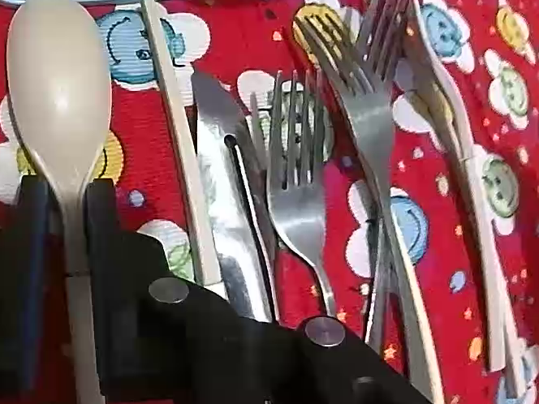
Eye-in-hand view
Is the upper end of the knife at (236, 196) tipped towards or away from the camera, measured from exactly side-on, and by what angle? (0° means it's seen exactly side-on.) Away by 11 degrees.
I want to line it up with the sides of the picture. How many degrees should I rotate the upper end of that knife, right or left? Turn it right by 10 degrees.
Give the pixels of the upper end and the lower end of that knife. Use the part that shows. (210, 67) and (254, 325)
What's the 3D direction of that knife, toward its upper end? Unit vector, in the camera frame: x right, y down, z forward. x=-0.20, y=-0.97, z=0.15
